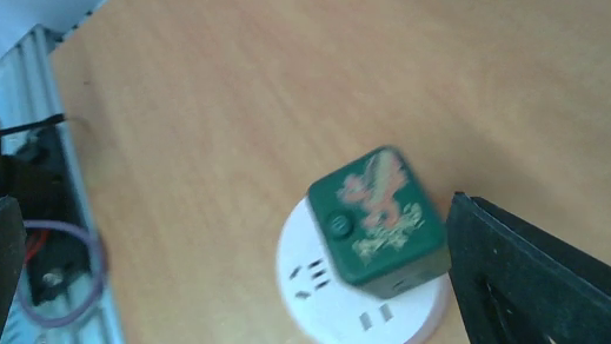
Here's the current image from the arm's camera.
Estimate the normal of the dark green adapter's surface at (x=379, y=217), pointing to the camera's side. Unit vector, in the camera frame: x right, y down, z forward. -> [-0.38, -0.31, -0.87]
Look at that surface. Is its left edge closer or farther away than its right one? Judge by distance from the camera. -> Farther away
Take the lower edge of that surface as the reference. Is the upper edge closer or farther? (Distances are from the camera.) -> Farther
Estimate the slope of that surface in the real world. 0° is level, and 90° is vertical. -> 1 degree
